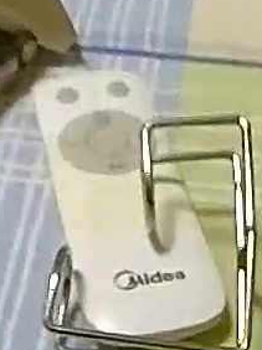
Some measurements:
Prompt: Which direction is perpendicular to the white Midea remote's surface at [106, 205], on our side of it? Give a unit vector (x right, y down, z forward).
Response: (0.01, -0.71, -0.70)

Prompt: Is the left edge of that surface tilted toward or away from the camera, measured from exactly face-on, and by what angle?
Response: 1 degree away

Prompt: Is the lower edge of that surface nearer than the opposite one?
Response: yep

